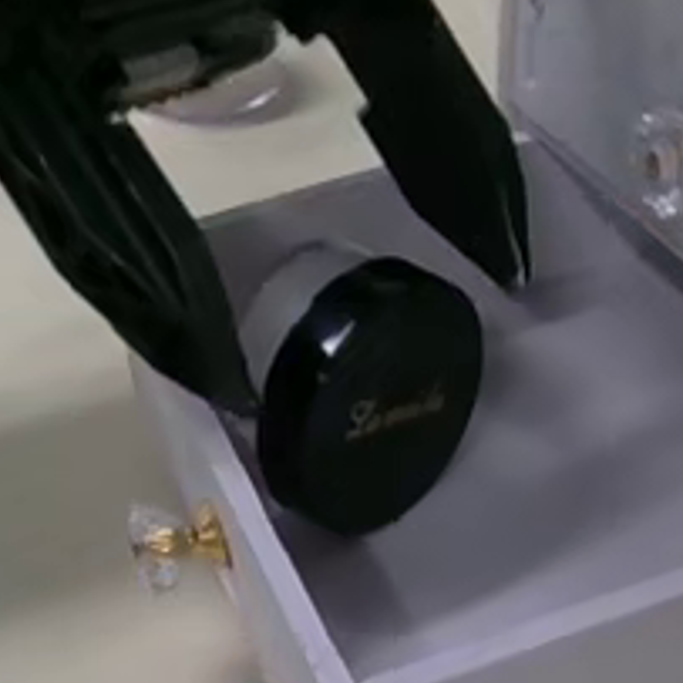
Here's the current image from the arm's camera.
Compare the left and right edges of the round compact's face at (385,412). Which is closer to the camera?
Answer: The left edge
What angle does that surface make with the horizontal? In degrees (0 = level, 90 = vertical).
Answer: 89°
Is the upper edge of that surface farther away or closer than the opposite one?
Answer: Closer
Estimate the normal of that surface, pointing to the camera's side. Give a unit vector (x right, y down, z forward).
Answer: x=0.67, y=0.39, z=-0.63
